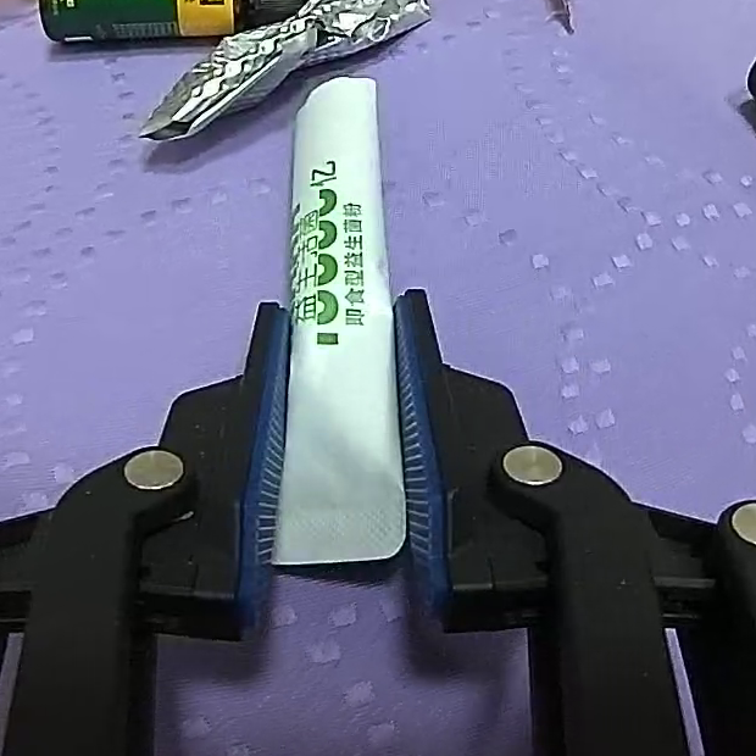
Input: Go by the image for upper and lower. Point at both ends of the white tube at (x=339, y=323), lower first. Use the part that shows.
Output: (x=346, y=565) and (x=333, y=78)
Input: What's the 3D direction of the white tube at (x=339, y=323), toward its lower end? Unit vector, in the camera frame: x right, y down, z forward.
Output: x=0.05, y=0.92, z=-0.39
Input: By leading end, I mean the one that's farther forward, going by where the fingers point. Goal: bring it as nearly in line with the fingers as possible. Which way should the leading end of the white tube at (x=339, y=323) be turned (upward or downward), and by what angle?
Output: turn it down by 33°
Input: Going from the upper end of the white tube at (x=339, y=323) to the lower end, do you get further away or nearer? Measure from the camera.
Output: nearer
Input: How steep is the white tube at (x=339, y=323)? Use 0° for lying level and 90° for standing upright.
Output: 5°
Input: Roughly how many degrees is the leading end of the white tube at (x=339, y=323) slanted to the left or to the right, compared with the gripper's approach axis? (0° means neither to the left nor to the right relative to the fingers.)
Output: left by 1°
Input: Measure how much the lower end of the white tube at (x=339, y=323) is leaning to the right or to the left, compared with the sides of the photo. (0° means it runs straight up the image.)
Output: right by 2°
